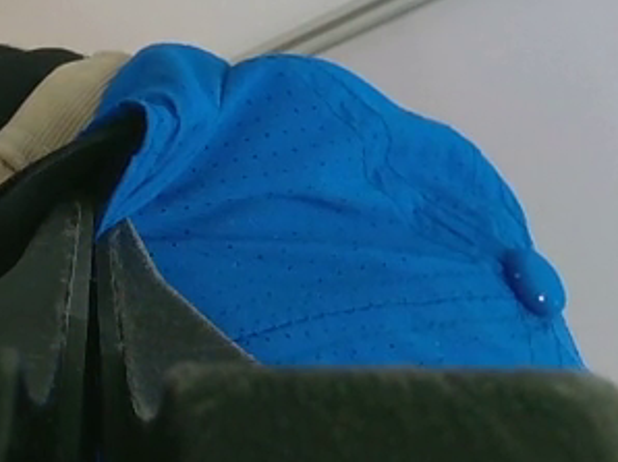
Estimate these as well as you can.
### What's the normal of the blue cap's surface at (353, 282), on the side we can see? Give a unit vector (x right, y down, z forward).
[0.47, -0.37, -0.80]

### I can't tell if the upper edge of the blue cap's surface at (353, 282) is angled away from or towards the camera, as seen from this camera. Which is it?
away

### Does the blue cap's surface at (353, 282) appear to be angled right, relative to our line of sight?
yes

